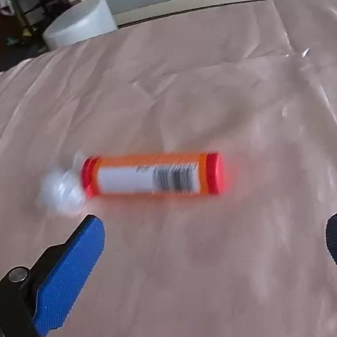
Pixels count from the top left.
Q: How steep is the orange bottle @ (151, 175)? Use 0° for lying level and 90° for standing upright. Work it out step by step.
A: Ends: right (223, 171); left (79, 179)
Axis, left to right (right, down, forward): x=0.94, y=-0.06, z=-0.34
Up: x=-0.32, y=-0.54, z=-0.77
Result: 0 degrees.
